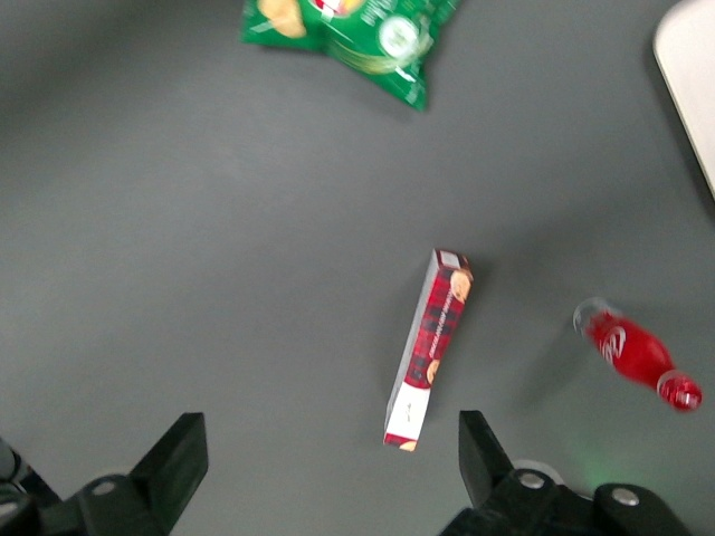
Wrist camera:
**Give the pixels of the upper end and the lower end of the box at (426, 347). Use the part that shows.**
(457, 253) and (392, 446)

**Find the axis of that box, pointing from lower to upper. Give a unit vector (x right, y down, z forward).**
x=0.25, y=-0.93, z=-0.25

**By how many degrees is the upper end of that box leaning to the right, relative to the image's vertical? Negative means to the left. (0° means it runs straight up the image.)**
19

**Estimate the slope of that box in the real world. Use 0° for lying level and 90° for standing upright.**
1°

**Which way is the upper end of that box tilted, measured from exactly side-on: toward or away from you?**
Toward

